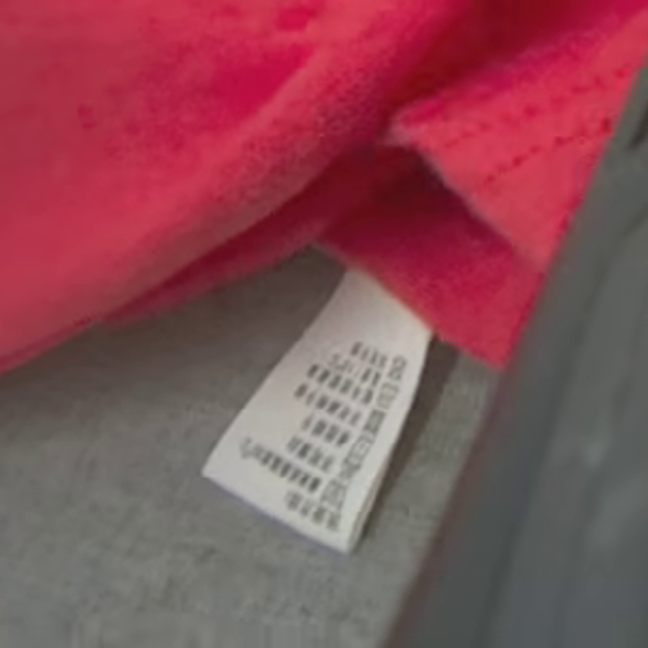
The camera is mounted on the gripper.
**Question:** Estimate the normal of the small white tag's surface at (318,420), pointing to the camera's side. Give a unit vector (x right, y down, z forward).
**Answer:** x=-0.47, y=-0.49, z=-0.73

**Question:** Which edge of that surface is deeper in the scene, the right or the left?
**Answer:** left

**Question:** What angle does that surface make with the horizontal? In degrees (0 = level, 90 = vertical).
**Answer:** 5 degrees

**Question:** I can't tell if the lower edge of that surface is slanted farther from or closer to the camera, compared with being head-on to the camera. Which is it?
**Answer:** closer

